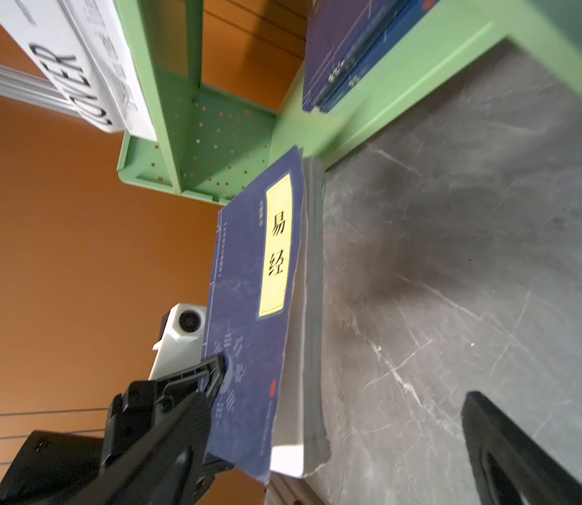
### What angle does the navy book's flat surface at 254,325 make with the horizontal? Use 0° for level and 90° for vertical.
19 deg

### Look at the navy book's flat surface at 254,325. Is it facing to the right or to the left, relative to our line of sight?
to the left

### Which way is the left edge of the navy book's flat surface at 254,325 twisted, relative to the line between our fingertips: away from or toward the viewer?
away from the viewer

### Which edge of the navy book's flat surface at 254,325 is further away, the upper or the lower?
the upper edge

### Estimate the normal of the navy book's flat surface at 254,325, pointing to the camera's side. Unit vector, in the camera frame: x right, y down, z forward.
[-0.79, -0.26, -0.55]

